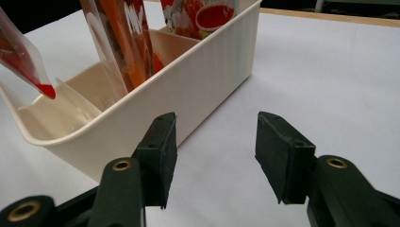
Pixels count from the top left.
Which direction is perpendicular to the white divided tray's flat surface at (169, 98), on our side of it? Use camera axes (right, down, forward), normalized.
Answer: x=0.77, y=0.43, z=-0.48
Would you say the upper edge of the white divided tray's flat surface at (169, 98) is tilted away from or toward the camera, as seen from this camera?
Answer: Toward
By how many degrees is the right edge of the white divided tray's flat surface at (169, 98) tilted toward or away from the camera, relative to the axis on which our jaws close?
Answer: 50 deg away
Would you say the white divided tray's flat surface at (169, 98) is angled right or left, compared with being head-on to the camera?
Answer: Right
